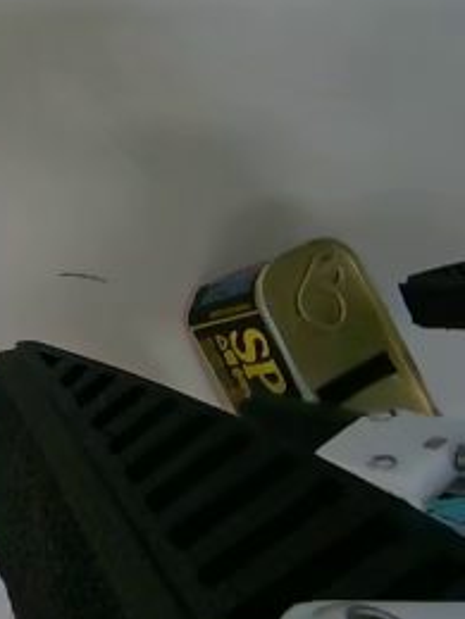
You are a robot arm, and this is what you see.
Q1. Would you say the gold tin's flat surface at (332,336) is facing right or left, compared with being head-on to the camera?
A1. Right.

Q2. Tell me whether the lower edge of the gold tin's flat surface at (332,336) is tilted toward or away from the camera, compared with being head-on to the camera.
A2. Toward.

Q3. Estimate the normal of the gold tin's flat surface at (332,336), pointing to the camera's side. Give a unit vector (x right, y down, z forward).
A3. [0.58, -0.17, -0.80]

